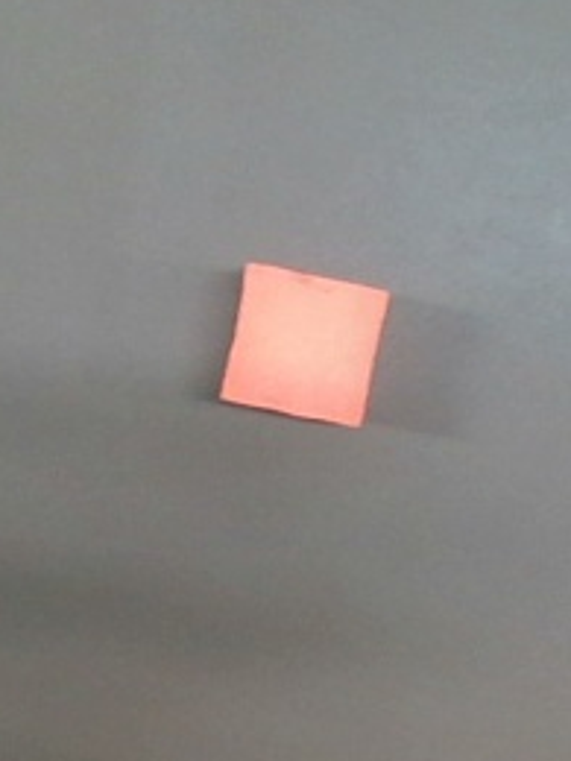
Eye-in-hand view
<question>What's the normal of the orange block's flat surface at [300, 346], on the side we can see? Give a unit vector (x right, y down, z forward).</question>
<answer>(-0.09, 0.05, -0.99)</answer>
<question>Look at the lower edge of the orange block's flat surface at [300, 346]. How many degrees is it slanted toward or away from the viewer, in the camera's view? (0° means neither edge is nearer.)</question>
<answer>Away by 1 deg.</answer>
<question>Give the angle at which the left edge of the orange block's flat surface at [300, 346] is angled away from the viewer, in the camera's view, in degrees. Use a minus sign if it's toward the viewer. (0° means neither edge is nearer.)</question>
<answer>5</answer>
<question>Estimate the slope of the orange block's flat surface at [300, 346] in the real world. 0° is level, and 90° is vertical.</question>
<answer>1 deg.</answer>
